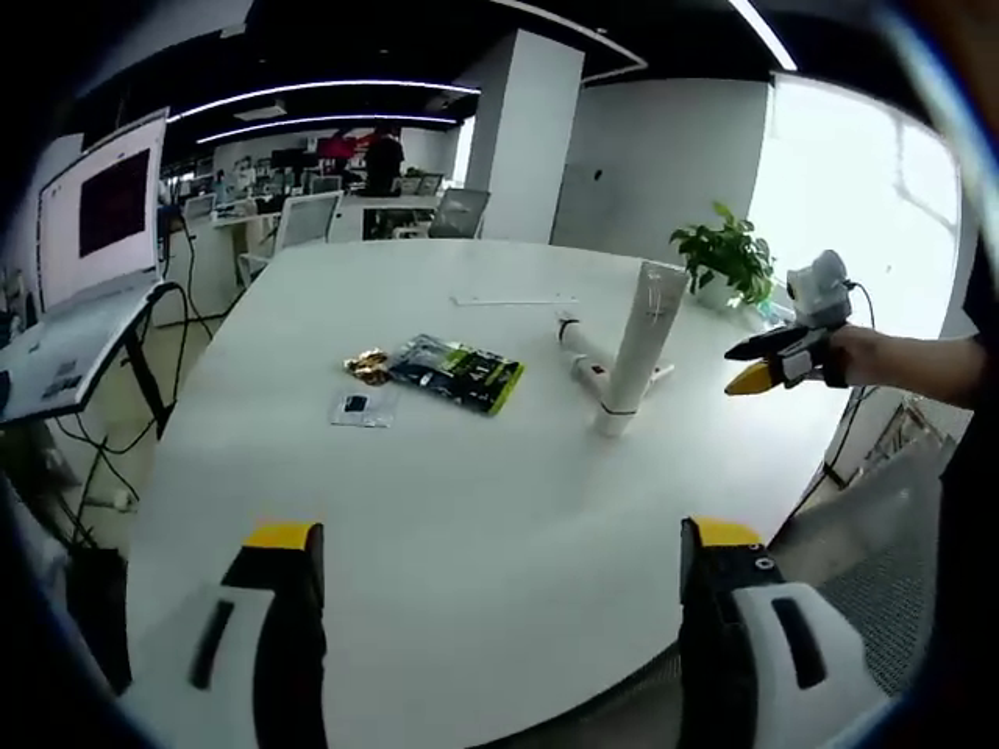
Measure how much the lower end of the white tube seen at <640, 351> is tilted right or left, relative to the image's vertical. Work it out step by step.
Ends: lower <607, 435>; upper <667, 265>
Result: 19 deg left
